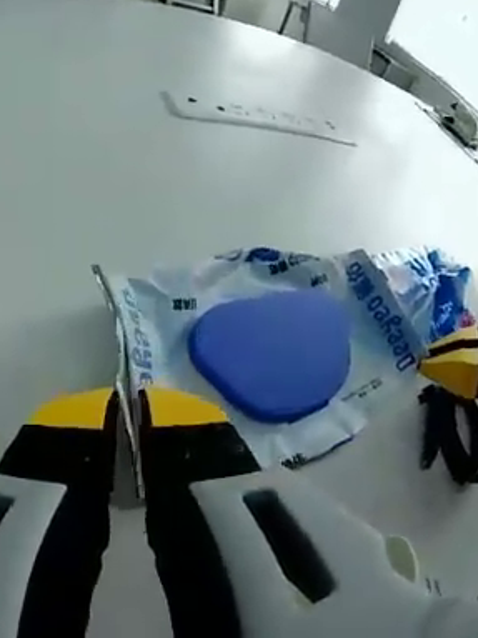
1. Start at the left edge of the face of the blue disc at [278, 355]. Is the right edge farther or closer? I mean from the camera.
Farther.
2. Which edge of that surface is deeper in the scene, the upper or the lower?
Upper.
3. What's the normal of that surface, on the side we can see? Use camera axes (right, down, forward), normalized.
[0.45, -0.47, -0.76]
